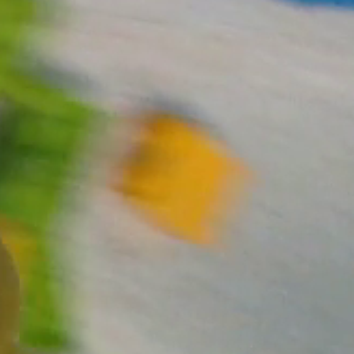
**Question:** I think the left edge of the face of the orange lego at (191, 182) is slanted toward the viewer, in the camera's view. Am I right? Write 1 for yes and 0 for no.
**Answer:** 1

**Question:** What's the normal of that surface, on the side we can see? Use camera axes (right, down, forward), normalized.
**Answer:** x=0.79, y=0.21, z=-0.58

